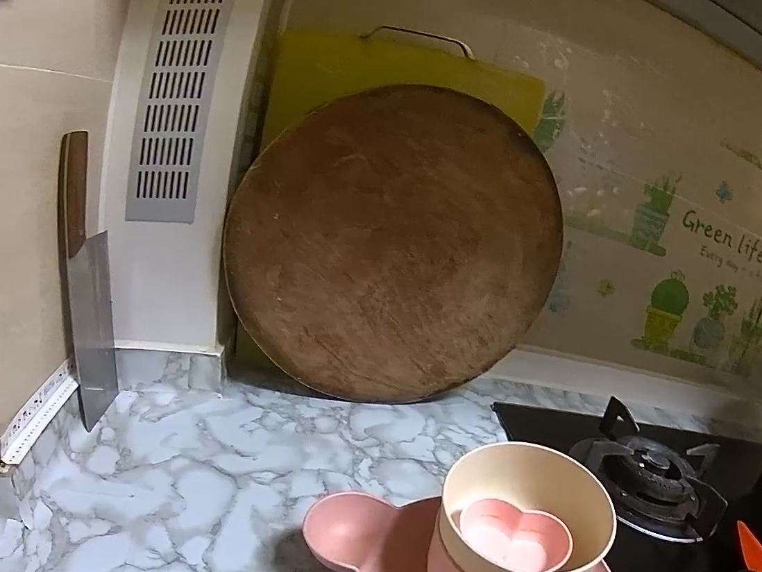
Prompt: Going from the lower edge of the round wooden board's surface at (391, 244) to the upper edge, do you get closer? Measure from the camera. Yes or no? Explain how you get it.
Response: Normal (right, down, forward): x=0.18, y=0.33, z=-0.93
Result: Yes

